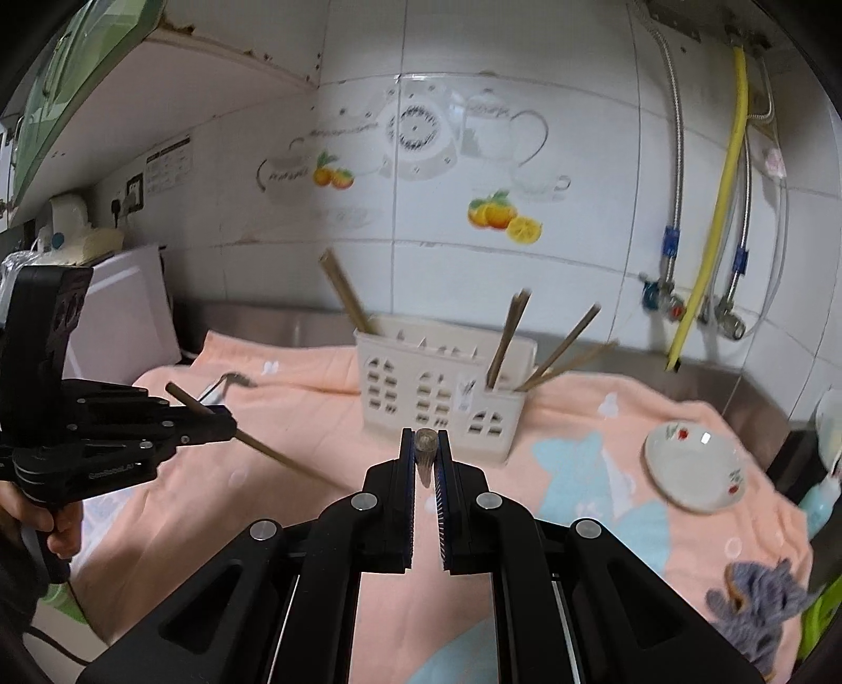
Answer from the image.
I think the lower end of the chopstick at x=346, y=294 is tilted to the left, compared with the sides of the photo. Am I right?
no
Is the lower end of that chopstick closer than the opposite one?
no
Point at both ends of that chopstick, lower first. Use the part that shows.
x=370, y=338 and x=323, y=250
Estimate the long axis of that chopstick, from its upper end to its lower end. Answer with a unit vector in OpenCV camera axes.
x=0.34, y=0.75, z=0.57
